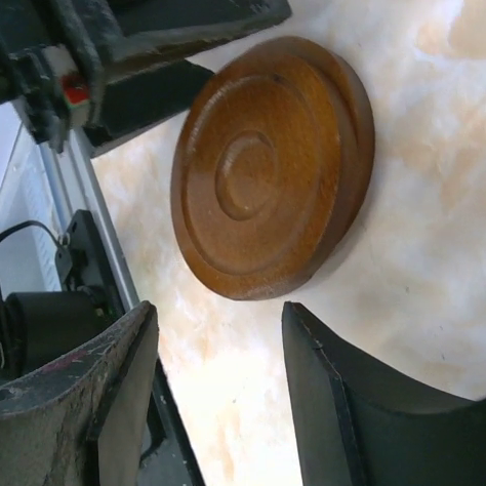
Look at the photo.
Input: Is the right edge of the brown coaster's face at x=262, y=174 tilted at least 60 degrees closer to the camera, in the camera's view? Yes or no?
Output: no
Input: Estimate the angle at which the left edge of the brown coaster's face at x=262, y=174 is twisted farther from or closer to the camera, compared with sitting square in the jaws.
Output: 48 degrees farther
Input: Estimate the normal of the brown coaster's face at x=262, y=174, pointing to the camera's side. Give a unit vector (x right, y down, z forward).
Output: [-0.72, 0.00, -0.70]
